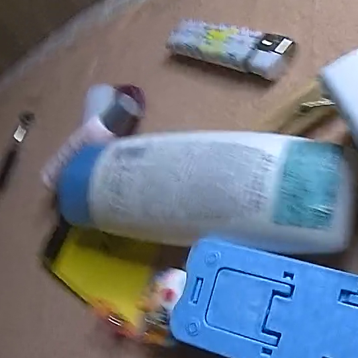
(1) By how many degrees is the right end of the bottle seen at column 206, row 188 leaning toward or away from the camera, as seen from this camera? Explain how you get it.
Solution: Ends: right column 355, row 199; left column 57, row 187
Axis, left to right (right, down, forward): [0.81, 0.02, -0.59]
Result: 37 degrees toward the camera
